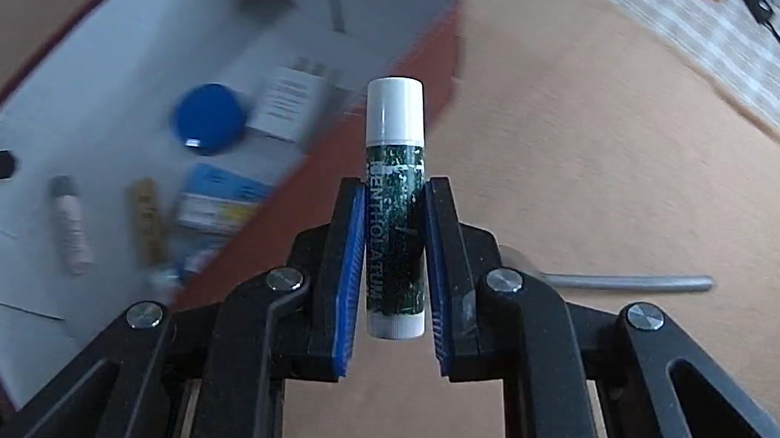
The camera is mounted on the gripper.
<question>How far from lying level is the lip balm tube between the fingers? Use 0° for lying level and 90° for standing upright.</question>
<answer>16 degrees</answer>
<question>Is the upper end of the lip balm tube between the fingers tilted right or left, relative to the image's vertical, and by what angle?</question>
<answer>left by 1 degree</answer>
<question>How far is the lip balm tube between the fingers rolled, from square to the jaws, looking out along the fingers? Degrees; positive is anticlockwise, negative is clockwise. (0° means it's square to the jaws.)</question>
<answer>1</answer>
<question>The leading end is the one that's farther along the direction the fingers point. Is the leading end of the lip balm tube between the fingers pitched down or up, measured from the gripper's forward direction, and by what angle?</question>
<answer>up by 58 degrees</answer>
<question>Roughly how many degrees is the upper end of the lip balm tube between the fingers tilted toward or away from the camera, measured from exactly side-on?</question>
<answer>0 degrees</answer>
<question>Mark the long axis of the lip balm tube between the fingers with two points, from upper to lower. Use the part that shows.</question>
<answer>[394, 77] and [396, 339]</answer>
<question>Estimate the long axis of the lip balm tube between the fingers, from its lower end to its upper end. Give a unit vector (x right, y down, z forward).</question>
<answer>x=-0.01, y=-1.00, z=-0.01</answer>
